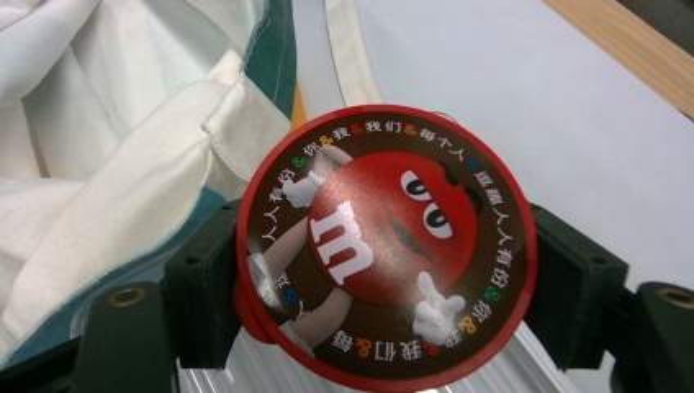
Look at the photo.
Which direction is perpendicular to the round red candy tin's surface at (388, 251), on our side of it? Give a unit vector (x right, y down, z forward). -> [0.02, -0.34, -0.94]
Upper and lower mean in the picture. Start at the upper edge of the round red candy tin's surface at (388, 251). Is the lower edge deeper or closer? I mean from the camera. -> Closer
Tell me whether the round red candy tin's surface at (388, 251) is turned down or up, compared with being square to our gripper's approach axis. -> Up
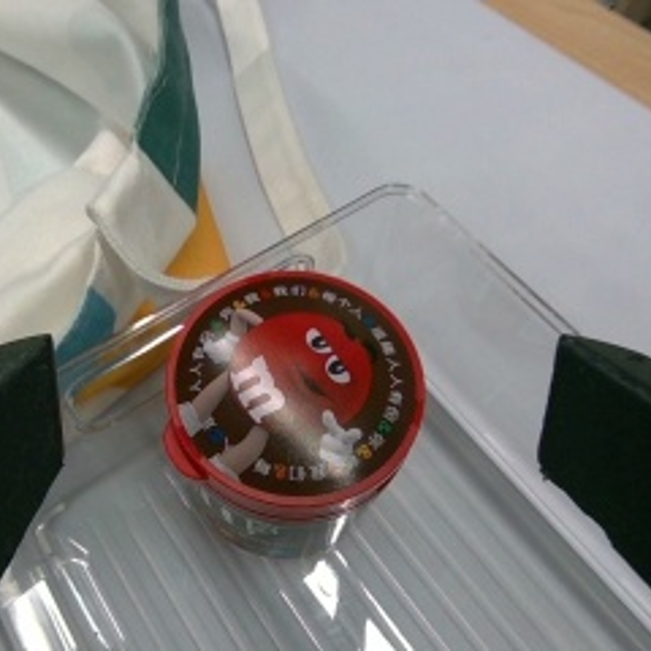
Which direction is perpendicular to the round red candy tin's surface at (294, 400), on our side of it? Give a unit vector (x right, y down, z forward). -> [0.09, -0.49, -0.87]
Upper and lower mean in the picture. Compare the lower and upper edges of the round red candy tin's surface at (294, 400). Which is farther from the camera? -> Upper
